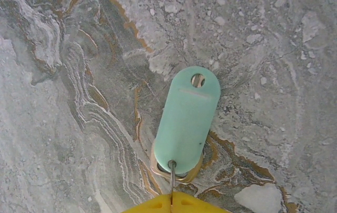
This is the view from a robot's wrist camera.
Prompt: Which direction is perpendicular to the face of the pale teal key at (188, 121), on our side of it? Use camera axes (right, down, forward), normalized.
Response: (-0.22, -0.01, -0.98)

